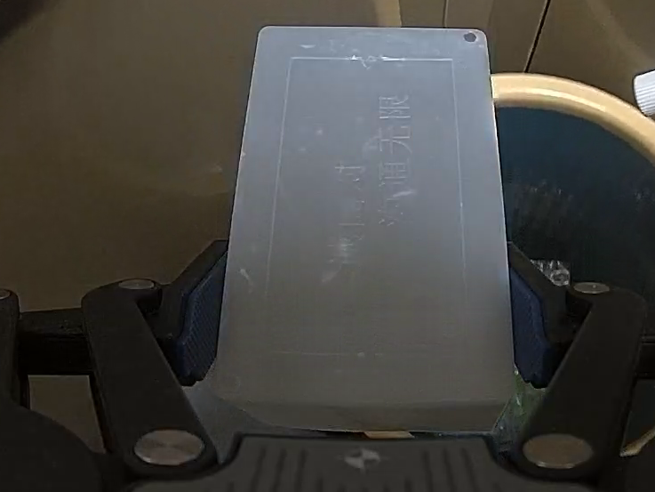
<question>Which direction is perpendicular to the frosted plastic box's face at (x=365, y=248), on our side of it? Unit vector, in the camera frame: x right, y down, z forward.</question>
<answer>[-0.06, -0.39, -0.92]</answer>
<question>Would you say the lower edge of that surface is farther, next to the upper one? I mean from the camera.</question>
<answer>no</answer>
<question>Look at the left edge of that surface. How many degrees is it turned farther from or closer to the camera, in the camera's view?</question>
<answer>1° farther</answer>
